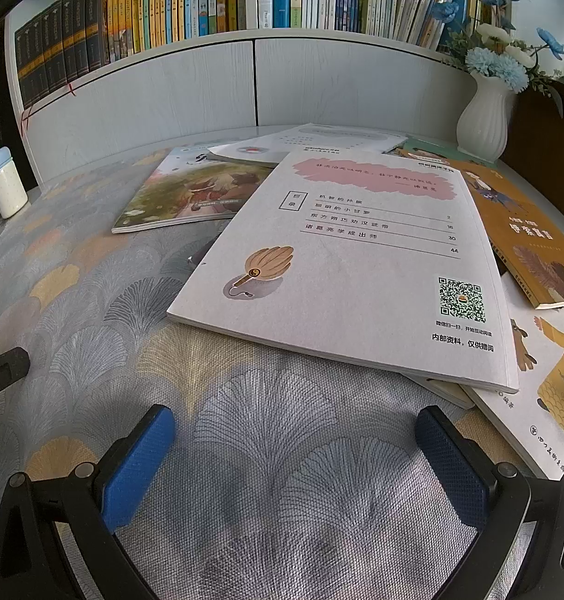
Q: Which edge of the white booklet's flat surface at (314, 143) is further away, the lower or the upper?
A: the upper edge
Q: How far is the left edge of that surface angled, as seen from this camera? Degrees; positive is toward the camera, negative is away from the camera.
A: -5
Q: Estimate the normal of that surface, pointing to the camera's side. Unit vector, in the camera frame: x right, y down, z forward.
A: x=-0.08, y=-0.71, z=-0.70
